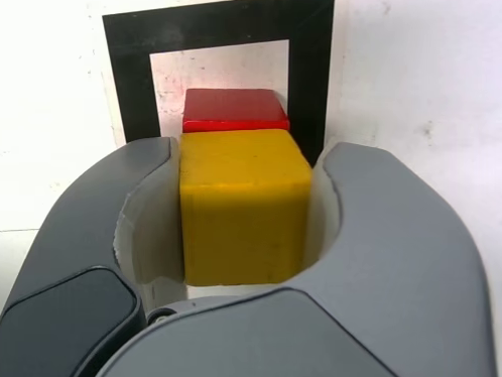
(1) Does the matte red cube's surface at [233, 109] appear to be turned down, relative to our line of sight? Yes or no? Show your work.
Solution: Normal (right, down, forward): (0.07, -0.85, -0.53)
Result: No
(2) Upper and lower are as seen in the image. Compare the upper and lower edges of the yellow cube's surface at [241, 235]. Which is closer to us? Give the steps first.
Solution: Normal (right, down, forward): (0.11, 0.44, -0.89)
Result: The upper edge
